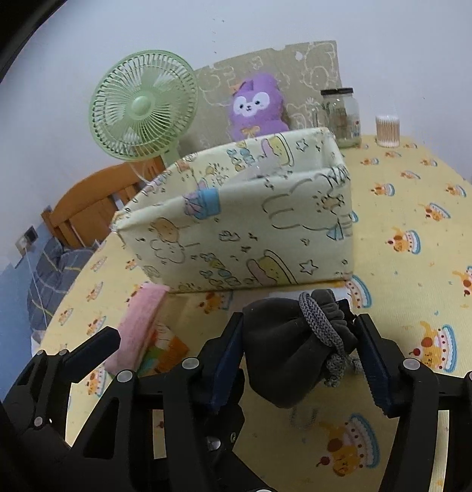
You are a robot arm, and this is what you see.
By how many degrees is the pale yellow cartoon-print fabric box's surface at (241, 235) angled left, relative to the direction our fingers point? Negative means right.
0

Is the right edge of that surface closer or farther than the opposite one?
closer

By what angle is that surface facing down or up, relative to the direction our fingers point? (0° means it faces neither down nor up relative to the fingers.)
down by 28°

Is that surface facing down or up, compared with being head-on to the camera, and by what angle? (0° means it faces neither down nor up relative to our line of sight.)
down by 38°

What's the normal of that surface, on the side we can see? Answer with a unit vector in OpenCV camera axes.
[-0.20, 0.63, -0.75]

